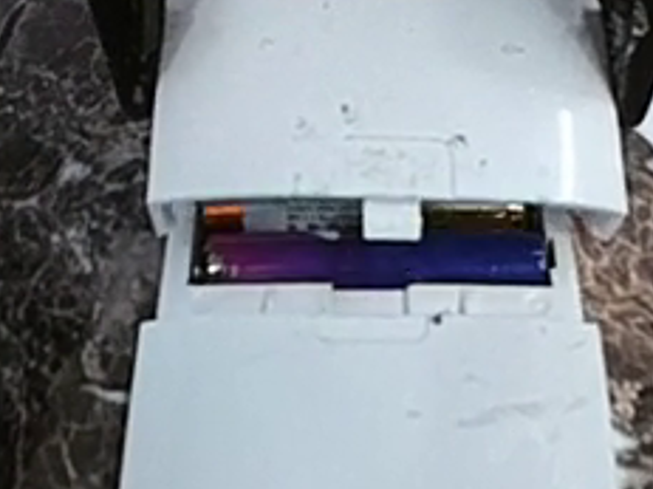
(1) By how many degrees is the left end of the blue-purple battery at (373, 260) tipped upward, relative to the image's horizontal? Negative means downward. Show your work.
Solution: Ends: left (198, 263); right (547, 264)
Result: 0
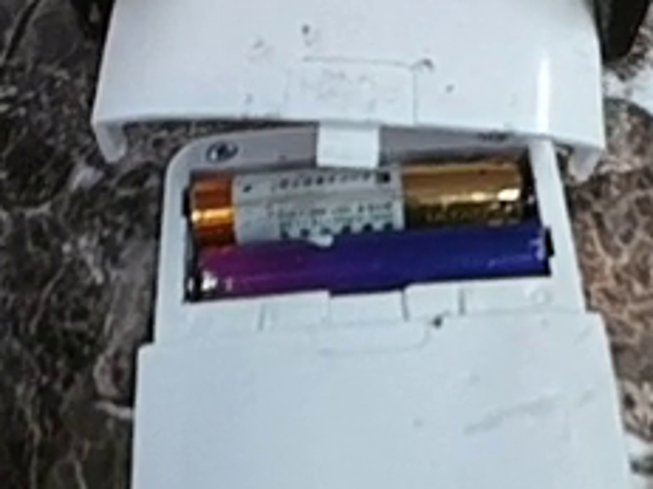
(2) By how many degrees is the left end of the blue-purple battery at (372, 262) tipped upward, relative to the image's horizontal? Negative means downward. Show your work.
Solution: Ends: left (197, 282); right (547, 247)
Result: -6
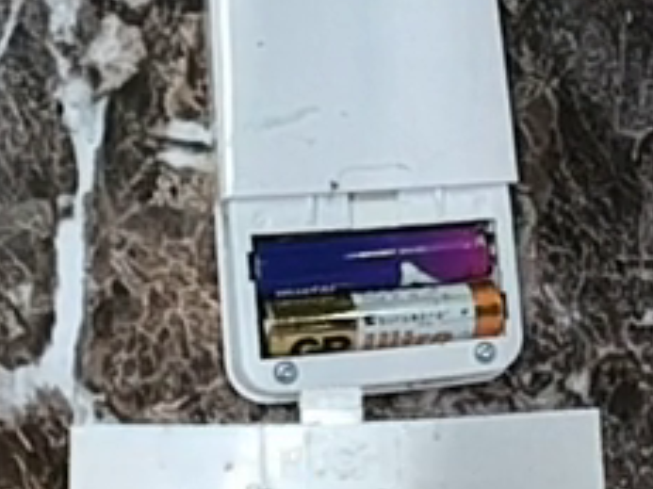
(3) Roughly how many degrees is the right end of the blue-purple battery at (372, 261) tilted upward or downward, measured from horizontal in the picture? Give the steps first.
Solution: Ends: right (492, 249); left (252, 271)
Result: Up by 5°.
